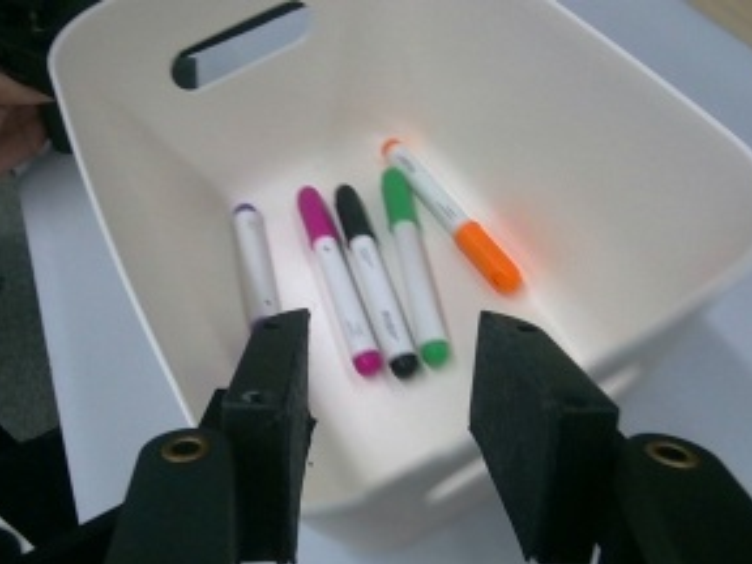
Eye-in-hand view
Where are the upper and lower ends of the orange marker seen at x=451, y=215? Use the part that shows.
x=388, y=141 and x=514, y=290
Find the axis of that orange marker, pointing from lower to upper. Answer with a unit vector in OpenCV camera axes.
[-0.49, -0.71, 0.51]
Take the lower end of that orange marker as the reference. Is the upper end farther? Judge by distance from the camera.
yes
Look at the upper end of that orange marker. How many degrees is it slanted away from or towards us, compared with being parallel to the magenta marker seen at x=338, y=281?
5 degrees towards us
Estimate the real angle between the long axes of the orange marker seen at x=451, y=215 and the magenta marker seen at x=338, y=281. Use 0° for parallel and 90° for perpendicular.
11 degrees
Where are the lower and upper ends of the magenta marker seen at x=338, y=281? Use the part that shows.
x=372, y=374 and x=304, y=187
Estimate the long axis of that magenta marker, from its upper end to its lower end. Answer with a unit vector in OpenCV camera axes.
[0.31, 0.77, -0.55]
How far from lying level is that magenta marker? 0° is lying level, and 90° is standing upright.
1 degree
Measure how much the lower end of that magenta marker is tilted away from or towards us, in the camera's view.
36 degrees towards us
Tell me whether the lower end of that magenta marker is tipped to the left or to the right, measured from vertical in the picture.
to the right
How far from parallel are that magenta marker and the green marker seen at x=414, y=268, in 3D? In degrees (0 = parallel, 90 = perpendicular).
9 degrees
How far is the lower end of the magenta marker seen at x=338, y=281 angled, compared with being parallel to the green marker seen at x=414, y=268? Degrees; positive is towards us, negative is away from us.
3
